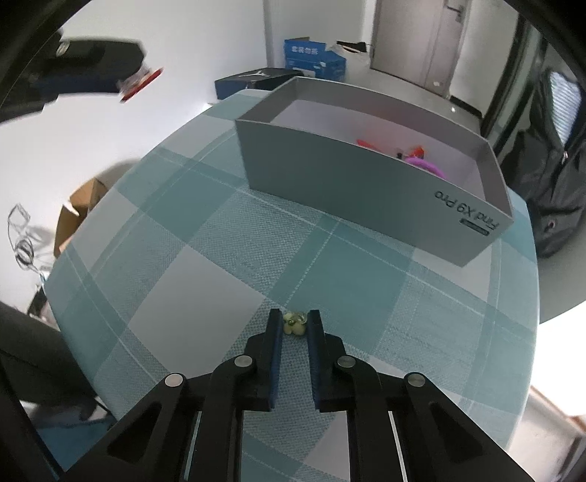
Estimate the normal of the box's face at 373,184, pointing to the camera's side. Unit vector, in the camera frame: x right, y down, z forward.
[-0.41, 0.78, -0.46]
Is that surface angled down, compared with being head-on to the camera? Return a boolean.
True
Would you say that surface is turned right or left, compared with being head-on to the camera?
Left
